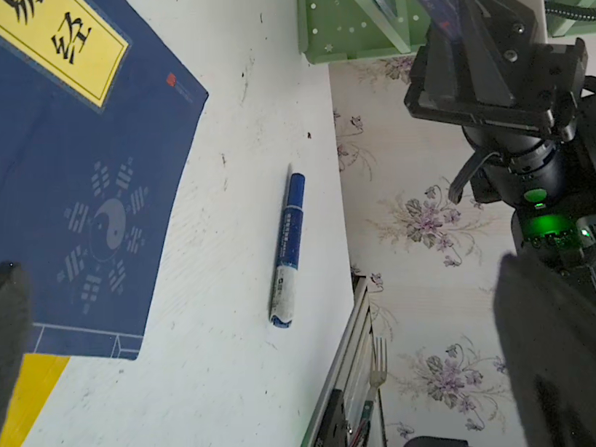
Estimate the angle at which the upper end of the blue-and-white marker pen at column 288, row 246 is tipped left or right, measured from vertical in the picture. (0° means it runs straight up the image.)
right by 7°
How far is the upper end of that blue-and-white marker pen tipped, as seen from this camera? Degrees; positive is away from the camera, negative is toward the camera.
20
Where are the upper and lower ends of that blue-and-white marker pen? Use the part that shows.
column 297, row 173 and column 279, row 327
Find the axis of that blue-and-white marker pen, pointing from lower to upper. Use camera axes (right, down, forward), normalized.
[0.13, -0.92, 0.37]
